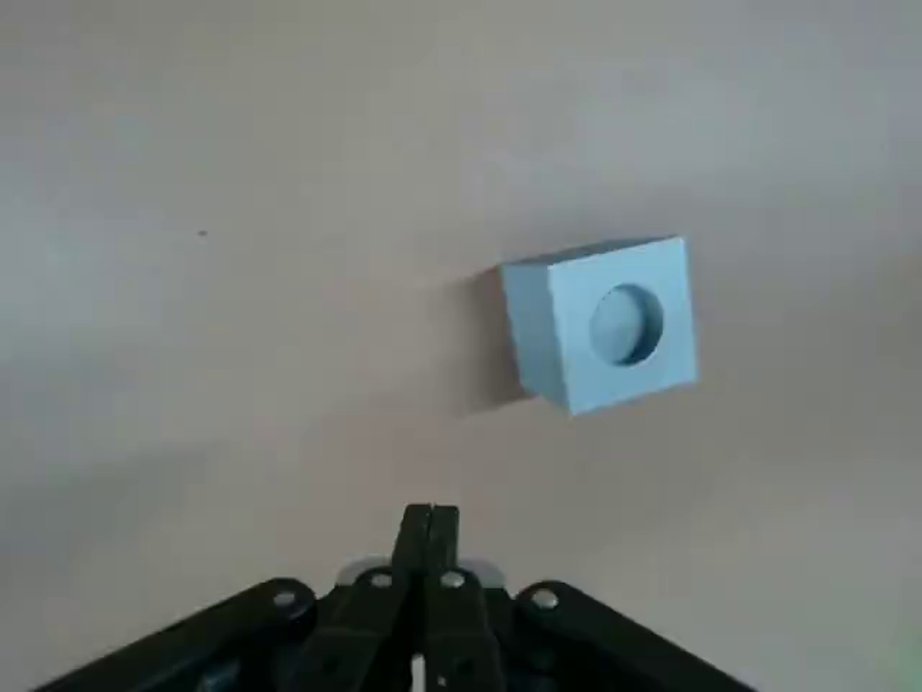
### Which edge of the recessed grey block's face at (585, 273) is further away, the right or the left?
the right edge

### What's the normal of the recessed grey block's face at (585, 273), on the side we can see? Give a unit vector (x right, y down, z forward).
x=0.24, y=0.16, z=-0.96

